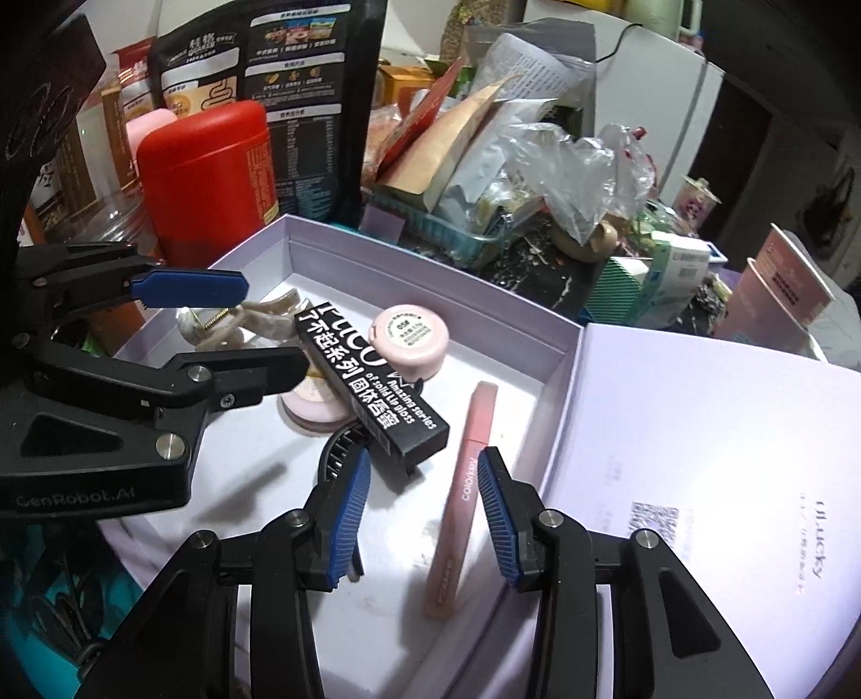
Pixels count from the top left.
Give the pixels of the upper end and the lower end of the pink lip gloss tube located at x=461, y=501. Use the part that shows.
x=485, y=381 and x=431, y=618
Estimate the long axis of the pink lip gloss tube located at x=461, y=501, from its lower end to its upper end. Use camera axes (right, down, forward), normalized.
[0.24, -0.75, 0.62]
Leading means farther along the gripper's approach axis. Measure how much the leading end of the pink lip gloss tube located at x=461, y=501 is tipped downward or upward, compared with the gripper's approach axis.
upward by 39°
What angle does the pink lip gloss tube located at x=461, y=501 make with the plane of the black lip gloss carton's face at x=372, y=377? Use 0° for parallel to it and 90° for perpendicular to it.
10°
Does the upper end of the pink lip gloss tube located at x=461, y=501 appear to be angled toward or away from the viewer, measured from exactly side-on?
away from the viewer
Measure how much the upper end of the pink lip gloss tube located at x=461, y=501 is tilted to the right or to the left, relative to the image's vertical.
to the right by 13°
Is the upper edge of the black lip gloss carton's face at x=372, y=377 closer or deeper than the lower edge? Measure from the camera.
deeper
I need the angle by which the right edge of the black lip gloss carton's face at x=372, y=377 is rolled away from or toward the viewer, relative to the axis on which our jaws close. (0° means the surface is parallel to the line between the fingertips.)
away from the viewer by 3°
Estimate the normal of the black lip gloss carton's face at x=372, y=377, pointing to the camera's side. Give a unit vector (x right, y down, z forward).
[0.07, -0.75, -0.66]
